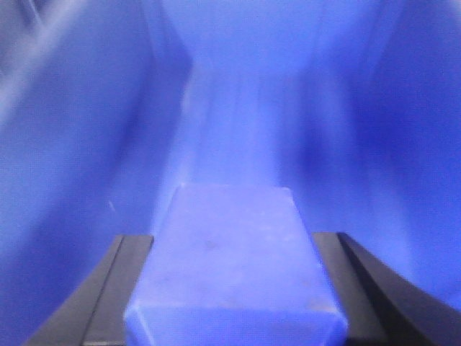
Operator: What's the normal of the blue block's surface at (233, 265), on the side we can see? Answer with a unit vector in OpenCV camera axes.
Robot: (0.02, -0.91, -0.42)
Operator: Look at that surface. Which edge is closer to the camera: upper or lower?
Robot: Lower.
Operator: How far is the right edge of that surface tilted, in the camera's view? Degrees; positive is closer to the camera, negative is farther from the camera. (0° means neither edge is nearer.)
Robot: -2
